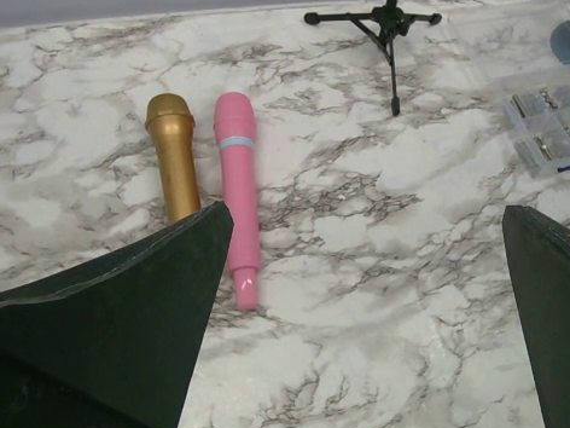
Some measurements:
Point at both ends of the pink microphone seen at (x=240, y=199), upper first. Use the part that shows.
(x=233, y=92) and (x=248, y=309)
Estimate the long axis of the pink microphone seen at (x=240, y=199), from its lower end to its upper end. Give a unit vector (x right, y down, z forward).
[-0.11, -0.93, 0.35]
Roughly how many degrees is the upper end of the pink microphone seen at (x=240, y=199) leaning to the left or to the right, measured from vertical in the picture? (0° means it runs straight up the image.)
left by 4 degrees
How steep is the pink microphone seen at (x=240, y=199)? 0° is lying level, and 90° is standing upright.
4 degrees
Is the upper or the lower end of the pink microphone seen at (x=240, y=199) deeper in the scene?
upper
